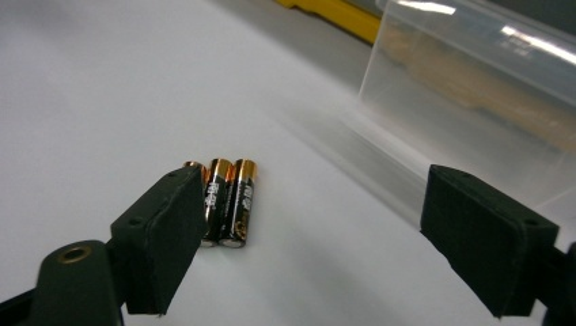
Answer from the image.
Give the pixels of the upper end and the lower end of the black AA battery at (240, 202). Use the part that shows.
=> (247, 159) and (232, 247)
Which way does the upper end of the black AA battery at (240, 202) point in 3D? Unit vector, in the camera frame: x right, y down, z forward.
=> x=0.07, y=-0.81, z=0.58
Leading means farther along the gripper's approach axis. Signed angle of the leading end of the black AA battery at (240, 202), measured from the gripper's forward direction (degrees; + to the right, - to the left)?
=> 5
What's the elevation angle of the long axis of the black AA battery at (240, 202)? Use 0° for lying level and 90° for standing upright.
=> 1°
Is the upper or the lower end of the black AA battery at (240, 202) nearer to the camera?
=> The lower end
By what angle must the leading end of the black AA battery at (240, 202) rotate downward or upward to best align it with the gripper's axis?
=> Turn it downward by 37°
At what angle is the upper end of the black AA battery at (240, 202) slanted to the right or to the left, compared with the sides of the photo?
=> To the right by 10°
